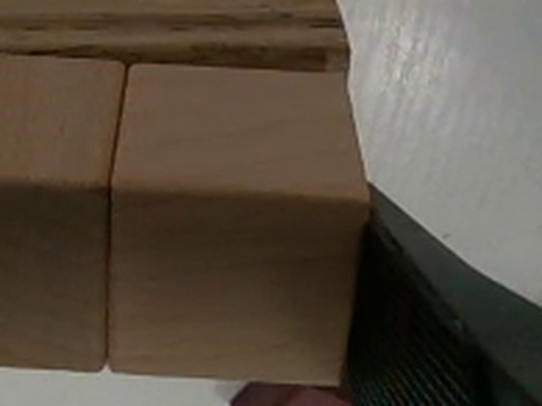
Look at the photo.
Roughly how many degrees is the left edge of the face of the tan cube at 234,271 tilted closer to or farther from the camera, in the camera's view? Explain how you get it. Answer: Normal (right, down, forward): (0.02, 0.56, -0.82)
Result: 0 degrees
